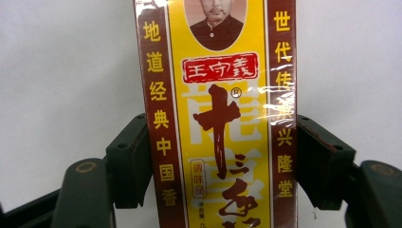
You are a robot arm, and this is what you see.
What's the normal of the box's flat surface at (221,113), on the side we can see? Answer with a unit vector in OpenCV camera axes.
[-0.03, 0.18, -0.98]
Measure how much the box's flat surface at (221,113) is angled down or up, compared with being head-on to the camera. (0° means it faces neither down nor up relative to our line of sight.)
10 degrees down
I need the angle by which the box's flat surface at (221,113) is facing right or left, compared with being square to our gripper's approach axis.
2 degrees left
